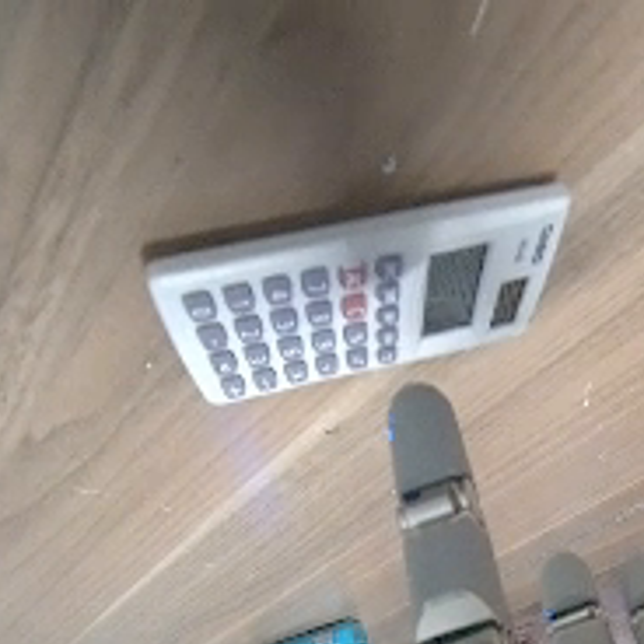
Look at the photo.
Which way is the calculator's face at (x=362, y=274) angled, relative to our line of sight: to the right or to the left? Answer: Right
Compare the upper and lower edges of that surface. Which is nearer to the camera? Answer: Upper
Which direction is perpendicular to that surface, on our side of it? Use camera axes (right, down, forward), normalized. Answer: (0.23, 0.85, -0.47)
